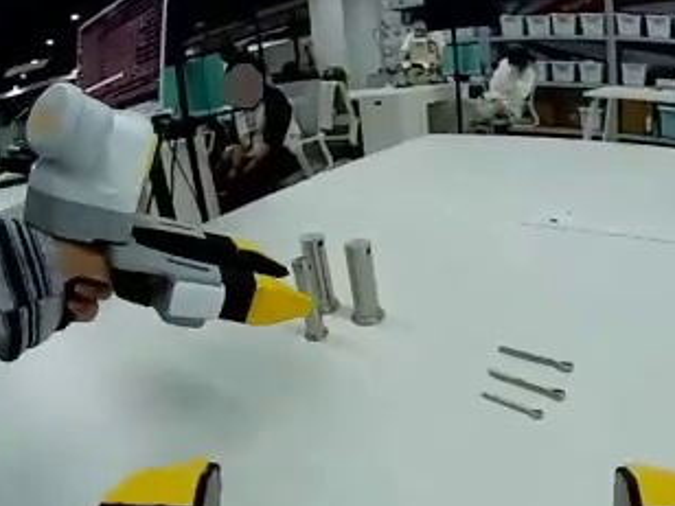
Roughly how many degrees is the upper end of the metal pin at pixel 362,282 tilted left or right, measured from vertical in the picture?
left by 8 deg

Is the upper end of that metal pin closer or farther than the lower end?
closer

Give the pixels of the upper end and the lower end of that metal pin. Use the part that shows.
356,239 and 369,325

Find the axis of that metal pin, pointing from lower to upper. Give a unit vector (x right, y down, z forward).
[-0.15, -0.93, -0.34]

